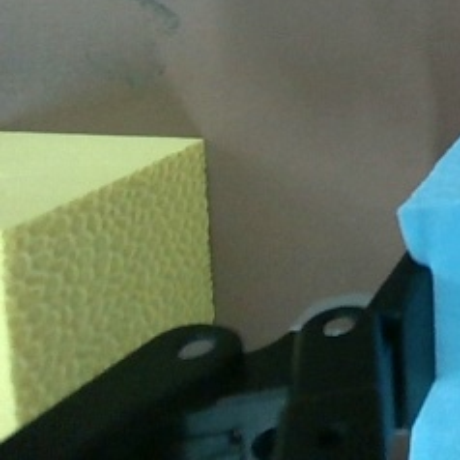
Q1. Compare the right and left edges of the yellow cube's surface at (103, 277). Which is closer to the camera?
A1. the left edge

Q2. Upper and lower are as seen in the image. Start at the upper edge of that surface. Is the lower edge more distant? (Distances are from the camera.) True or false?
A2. true

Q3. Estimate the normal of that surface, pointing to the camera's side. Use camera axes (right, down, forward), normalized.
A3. (0.85, 0.12, -0.51)

